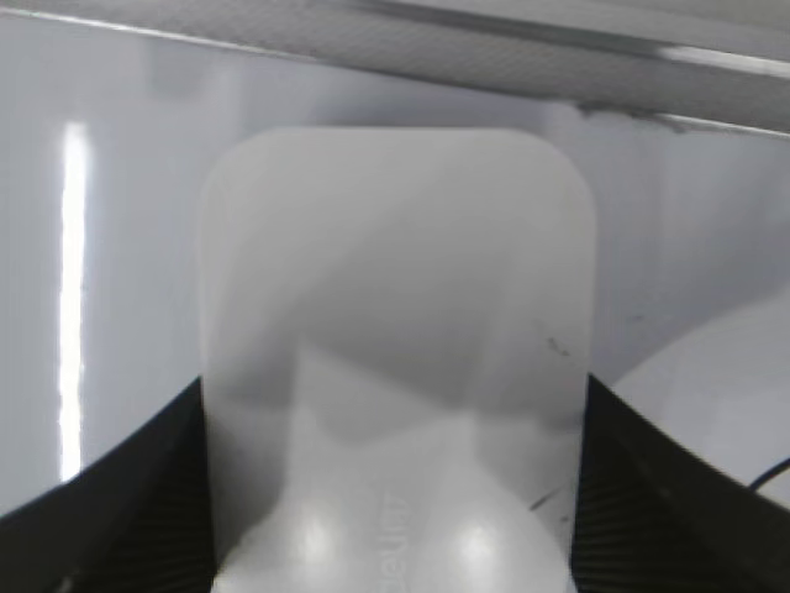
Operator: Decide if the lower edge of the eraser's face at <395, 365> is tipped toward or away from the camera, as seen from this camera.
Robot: away from the camera
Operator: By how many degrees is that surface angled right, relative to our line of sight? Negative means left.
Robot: 0
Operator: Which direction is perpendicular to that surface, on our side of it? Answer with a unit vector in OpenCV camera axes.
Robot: [0.00, 0.20, -0.98]
